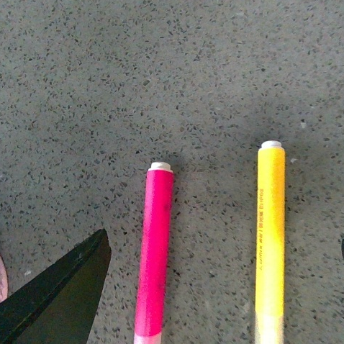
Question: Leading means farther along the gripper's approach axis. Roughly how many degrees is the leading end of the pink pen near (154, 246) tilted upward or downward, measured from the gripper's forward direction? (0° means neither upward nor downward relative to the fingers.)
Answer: 53° up

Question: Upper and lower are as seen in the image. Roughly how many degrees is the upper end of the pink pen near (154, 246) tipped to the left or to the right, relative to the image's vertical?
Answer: 4° right

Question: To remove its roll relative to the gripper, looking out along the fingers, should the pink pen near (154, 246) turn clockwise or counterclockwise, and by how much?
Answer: turn it 3° CCW

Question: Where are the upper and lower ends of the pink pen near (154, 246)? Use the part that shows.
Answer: (160, 162) and (147, 343)

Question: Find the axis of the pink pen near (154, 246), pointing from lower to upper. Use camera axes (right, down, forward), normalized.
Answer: (0.07, -0.99, 0.13)

